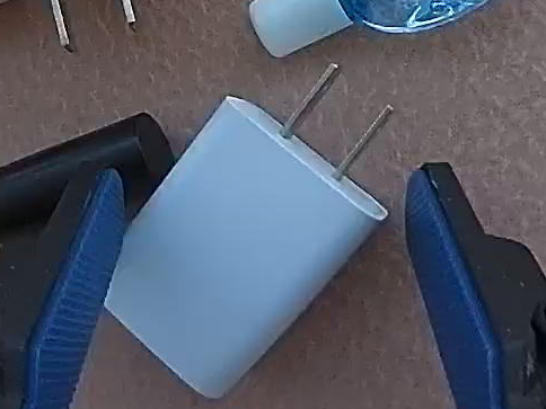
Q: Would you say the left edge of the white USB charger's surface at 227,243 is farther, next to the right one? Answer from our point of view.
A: Yes.
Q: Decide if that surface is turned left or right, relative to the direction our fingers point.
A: Left.
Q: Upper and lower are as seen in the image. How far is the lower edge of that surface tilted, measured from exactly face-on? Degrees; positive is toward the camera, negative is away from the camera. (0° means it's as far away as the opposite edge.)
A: -6
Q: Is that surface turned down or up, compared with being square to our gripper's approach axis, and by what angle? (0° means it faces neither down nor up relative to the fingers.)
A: Up by 29 degrees.
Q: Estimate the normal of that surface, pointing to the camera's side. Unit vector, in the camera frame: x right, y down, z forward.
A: (-0.22, 0.04, -0.97)
